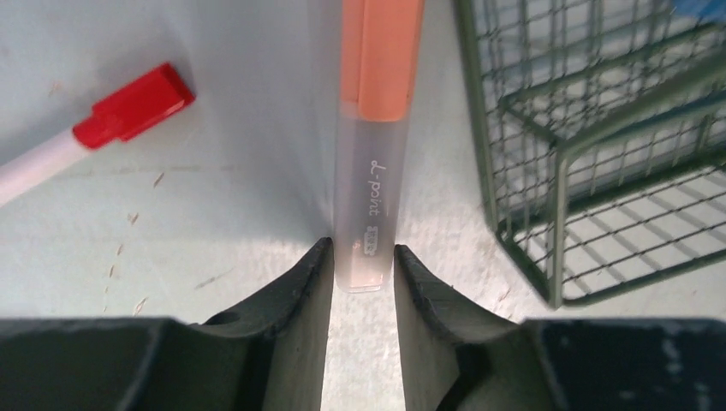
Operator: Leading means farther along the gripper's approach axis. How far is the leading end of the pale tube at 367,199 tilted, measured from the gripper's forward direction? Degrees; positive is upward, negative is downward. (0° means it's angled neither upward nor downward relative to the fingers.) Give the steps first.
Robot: Ends: upper 373,105; lower 361,292
Axis, lower to upper (right, down, forward): [0.05, -0.82, -0.57]
Fingers: [0.00, -0.77, 0.64]
Result: 75
